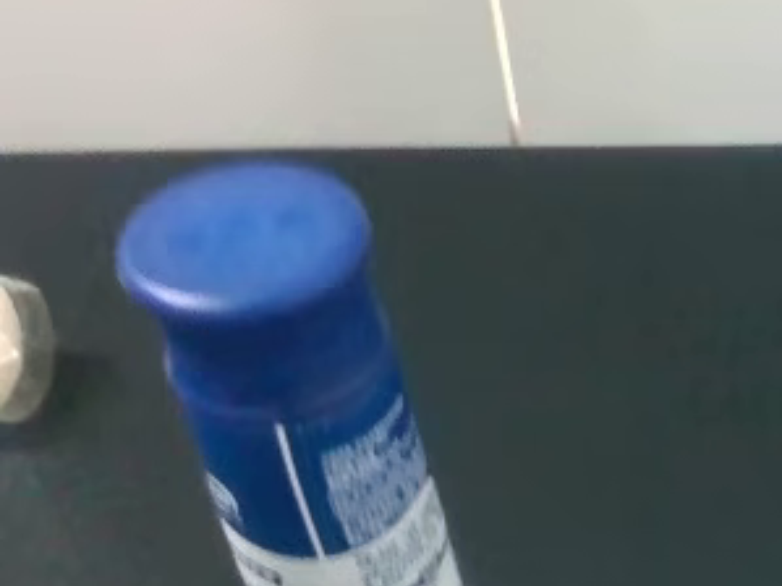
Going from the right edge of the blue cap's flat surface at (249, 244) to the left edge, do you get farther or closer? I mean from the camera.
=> farther
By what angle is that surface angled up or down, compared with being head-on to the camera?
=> up by 52 degrees
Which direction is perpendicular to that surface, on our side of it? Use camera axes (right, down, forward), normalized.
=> x=-0.15, y=-0.76, z=-0.63
